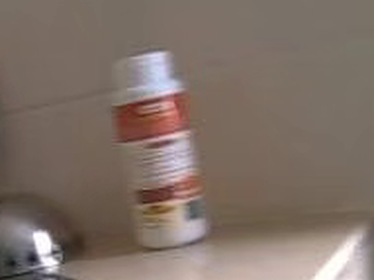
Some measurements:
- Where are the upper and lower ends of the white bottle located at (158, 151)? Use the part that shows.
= (140, 54) and (176, 245)
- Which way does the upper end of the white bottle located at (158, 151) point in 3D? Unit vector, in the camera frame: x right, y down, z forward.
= x=-0.19, y=-0.98, z=-0.03
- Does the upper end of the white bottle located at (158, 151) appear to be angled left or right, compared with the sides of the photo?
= left
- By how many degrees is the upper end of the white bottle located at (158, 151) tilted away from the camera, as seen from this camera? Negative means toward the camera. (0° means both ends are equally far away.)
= -2
